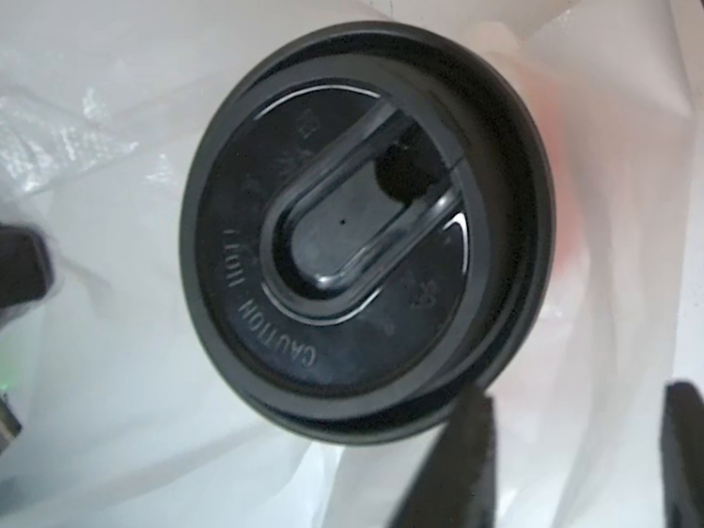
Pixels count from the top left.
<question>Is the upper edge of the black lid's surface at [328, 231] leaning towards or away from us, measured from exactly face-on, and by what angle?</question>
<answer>Towards by 5 degrees</answer>
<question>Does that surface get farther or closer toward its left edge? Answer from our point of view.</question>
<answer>Farther</answer>
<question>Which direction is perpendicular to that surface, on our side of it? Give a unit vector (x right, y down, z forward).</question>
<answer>x=-0.44, y=0.12, z=-0.89</answer>
